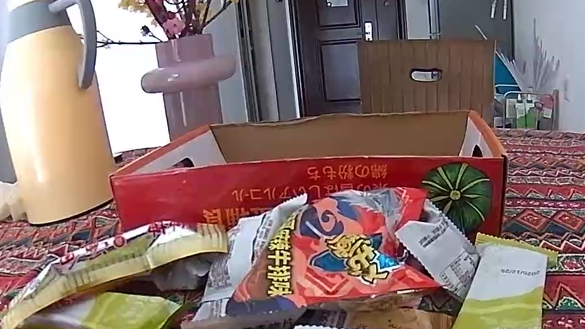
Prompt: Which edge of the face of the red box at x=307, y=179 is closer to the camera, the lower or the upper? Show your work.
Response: Normal (right, down, forward): x=-0.23, y=0.27, z=-0.93
Result: Upper.

